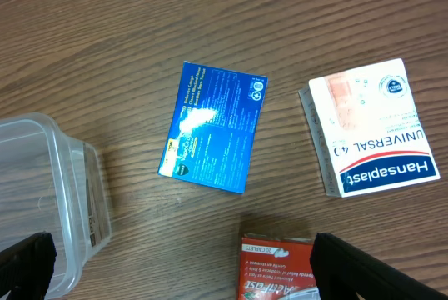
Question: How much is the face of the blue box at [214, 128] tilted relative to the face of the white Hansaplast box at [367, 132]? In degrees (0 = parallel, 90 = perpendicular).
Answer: 3 degrees

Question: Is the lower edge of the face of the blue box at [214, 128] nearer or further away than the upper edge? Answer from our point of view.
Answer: Nearer

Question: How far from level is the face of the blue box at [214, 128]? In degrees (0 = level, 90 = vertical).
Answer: 1 degree

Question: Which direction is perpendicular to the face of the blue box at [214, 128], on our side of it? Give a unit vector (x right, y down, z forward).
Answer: (0.06, -0.11, -0.99)

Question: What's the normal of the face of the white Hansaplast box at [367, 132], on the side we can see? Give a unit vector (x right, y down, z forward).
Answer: (0.01, -0.11, -0.99)

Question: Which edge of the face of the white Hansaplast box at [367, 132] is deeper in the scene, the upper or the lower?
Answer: Upper

